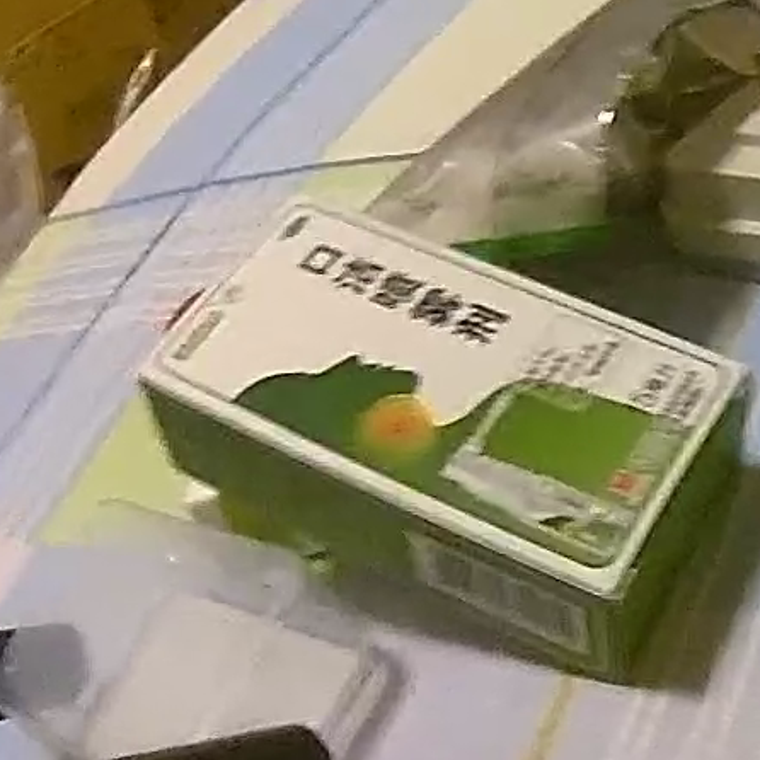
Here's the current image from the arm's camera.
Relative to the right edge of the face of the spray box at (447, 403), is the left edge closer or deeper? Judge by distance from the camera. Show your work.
Normal (right, down, forward): [-0.18, -0.65, -0.74]
Result: deeper

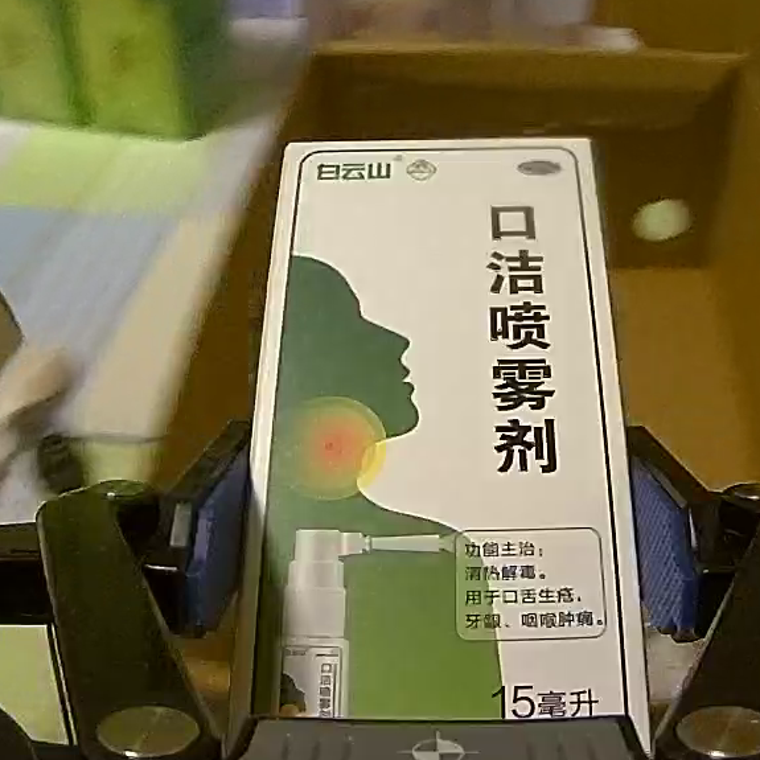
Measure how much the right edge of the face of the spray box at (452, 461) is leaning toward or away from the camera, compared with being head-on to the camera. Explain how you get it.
Normal (right, down, forward): [-0.08, -0.48, -0.87]
Result: 1 degree toward the camera

